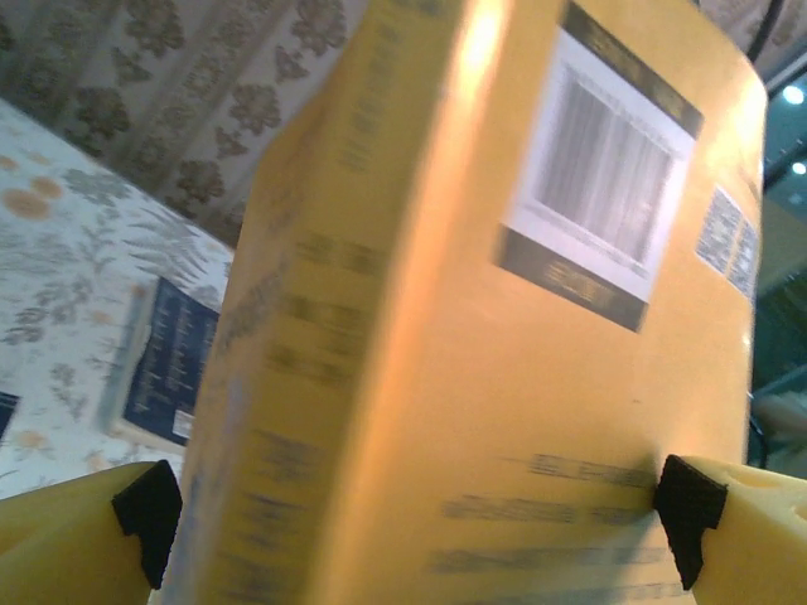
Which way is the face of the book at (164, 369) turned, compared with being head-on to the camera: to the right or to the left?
To the right
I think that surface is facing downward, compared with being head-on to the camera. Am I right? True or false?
False
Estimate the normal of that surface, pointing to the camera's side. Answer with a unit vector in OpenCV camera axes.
(0.81, -0.52, -0.26)
